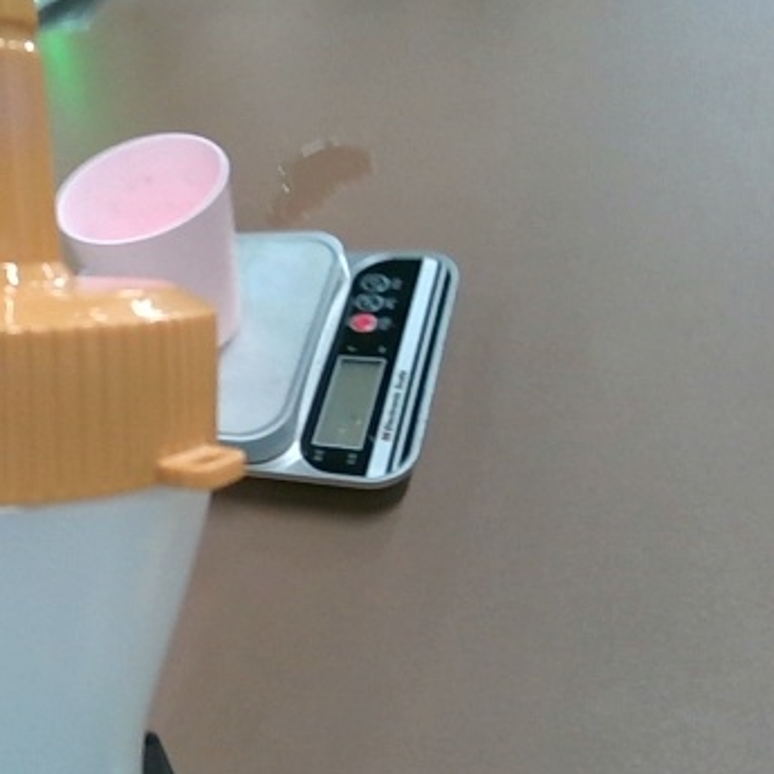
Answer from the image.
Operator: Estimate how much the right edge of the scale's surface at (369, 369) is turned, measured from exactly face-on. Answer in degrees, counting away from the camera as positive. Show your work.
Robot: Normal (right, down, forward): x=-0.05, y=-0.68, z=-0.73
Result: -5
